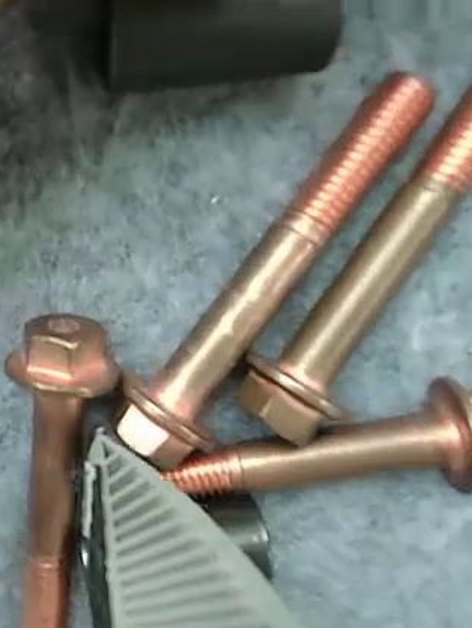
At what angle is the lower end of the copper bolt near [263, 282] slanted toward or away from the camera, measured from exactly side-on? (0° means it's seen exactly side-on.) toward by 8°
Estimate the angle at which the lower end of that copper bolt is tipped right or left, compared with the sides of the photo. left by 37°
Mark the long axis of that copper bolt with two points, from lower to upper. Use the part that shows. [134, 450] and [419, 78]
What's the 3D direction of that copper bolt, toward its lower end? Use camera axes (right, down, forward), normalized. [-0.58, 0.81, -0.07]
